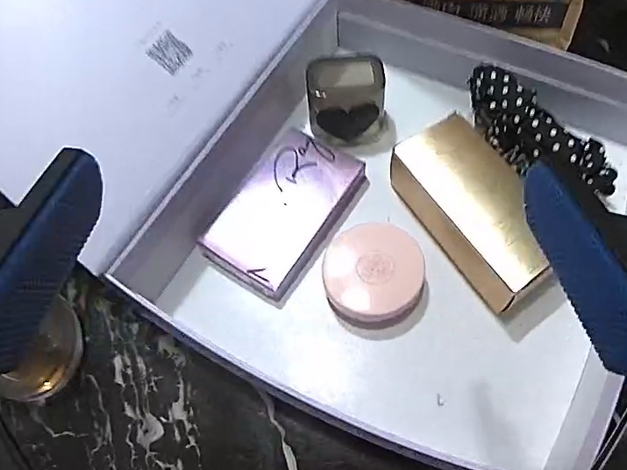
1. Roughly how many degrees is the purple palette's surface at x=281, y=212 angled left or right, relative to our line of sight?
5 deg left
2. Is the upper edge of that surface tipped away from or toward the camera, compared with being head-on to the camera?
Away
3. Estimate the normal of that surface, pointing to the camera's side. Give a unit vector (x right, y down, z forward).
x=-0.03, y=-0.38, z=-0.93
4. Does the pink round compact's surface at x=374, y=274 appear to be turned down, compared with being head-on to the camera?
Nope
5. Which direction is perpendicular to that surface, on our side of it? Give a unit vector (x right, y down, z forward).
x=-0.04, y=-0.36, z=-0.93
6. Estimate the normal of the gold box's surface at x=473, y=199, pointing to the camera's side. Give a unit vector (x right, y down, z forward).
x=-0.10, y=-0.38, z=-0.92
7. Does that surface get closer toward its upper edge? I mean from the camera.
Nope
